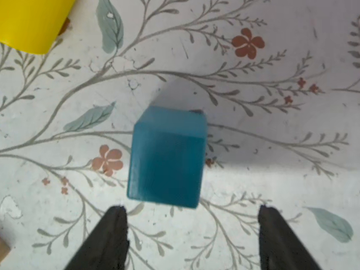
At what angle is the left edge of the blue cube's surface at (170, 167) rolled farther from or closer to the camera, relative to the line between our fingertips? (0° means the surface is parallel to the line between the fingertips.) 3 degrees farther.
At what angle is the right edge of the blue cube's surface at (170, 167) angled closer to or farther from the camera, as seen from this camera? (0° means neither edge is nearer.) 7 degrees closer.
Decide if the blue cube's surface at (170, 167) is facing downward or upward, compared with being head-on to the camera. Down.
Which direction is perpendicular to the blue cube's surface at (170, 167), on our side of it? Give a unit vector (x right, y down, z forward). x=-0.09, y=0.33, z=-0.94
